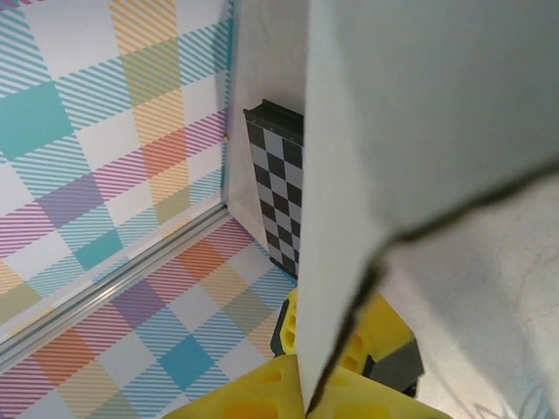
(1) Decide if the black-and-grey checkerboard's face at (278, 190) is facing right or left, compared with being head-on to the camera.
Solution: Left
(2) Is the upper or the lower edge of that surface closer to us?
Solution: The upper edge
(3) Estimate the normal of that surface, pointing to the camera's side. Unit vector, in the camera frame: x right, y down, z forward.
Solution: (-0.72, 0.51, -0.47)
